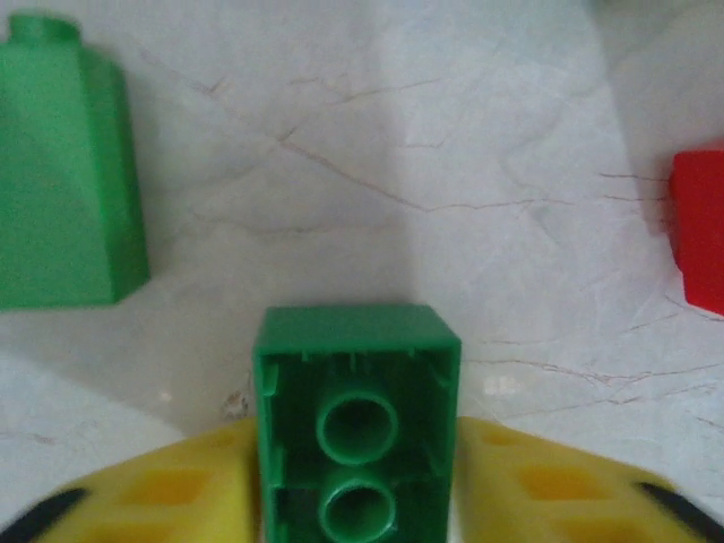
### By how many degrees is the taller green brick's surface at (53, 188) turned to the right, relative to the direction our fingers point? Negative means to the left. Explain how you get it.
Normal (right, down, forward): [0.12, 0.19, -0.97]
Fingers: [-0.02, -0.44, 0.90]
Result: 6

